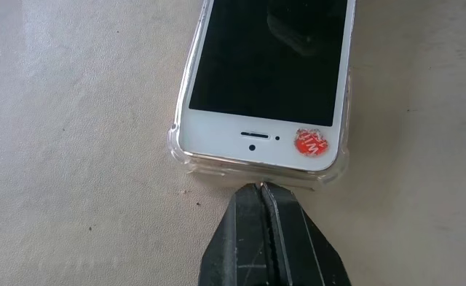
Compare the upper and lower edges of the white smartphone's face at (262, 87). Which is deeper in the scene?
upper
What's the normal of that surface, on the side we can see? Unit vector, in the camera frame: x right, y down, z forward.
x=-0.08, y=-0.34, z=-0.94
